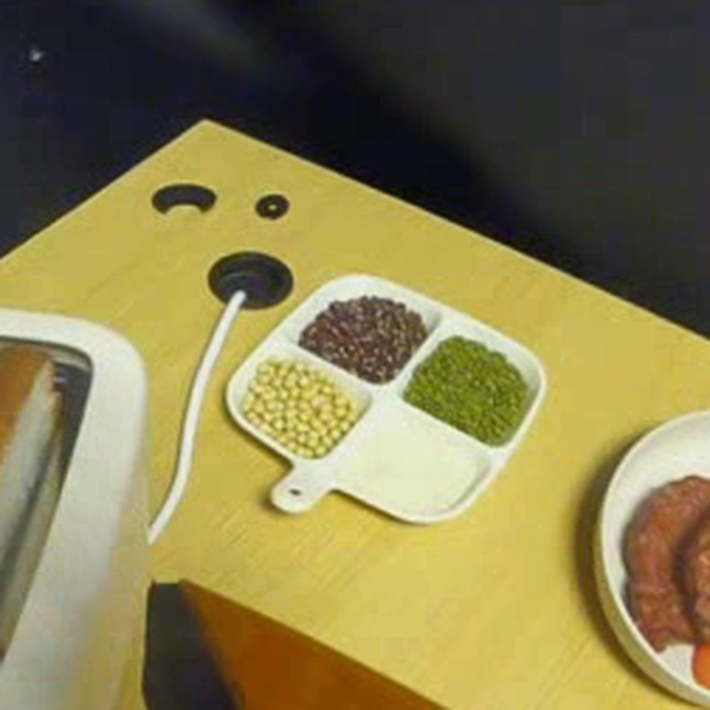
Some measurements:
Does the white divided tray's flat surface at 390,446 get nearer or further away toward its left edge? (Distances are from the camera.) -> Nearer.
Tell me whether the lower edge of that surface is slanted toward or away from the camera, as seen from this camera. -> Toward.
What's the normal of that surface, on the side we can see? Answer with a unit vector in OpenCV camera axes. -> x=0.15, y=-0.66, z=-0.73
